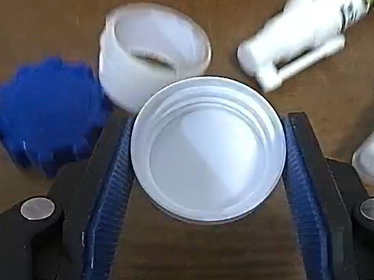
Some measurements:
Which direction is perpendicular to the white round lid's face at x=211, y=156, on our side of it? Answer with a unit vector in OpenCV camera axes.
(0.08, -0.33, -0.94)
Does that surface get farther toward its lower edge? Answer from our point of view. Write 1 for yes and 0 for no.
0
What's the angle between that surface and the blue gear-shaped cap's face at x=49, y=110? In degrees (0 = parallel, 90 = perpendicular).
10 degrees
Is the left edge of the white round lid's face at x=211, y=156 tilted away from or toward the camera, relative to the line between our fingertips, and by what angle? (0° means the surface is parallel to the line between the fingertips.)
Toward by 6 degrees
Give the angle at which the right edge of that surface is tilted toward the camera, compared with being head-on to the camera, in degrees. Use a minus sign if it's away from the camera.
-8
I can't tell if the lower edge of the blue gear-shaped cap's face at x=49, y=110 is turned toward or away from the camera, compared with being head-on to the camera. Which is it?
Toward
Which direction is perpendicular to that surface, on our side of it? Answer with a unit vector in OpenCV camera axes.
(0.02, -0.47, -0.88)
